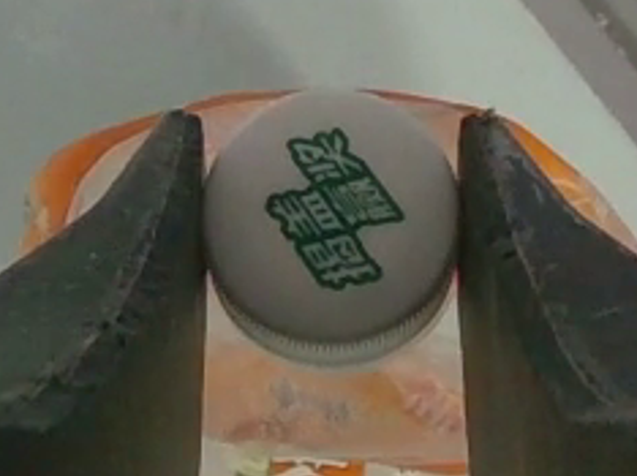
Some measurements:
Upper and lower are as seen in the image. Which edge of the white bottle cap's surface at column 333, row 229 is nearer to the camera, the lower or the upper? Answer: Lower.
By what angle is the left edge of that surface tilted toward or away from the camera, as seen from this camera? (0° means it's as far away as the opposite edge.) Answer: 2 deg toward.
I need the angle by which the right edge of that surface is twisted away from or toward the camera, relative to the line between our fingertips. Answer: 3 deg away.
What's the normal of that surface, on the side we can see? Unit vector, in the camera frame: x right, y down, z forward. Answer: x=0.02, y=-0.28, z=-0.96
